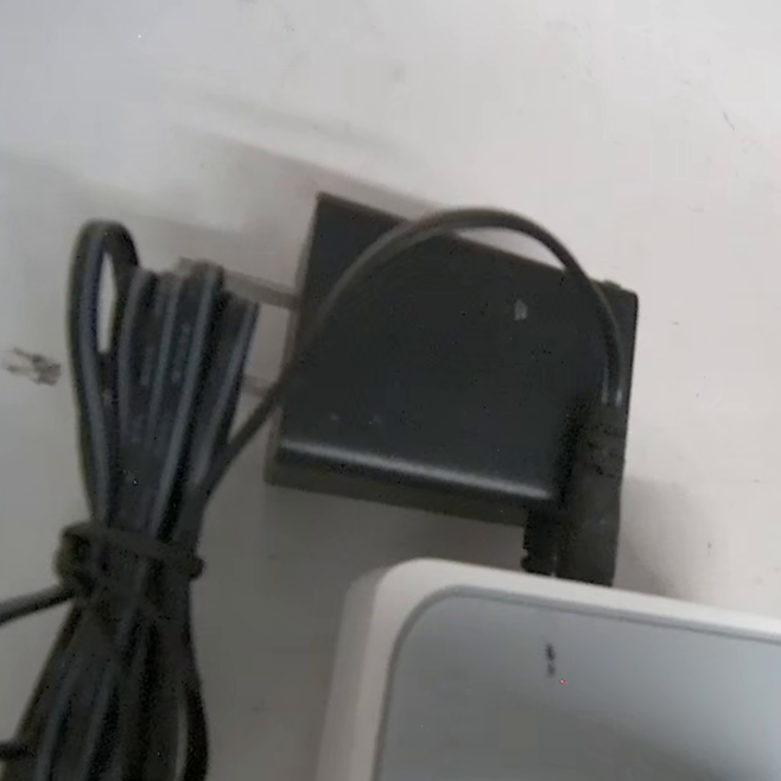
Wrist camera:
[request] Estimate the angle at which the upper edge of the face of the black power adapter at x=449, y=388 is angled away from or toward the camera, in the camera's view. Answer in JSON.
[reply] {"direction": "away", "degrees": 15}
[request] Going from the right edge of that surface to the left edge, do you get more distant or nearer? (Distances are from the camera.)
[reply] nearer
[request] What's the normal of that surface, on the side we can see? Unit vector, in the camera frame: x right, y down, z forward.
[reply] [0.19, -0.25, -0.95]
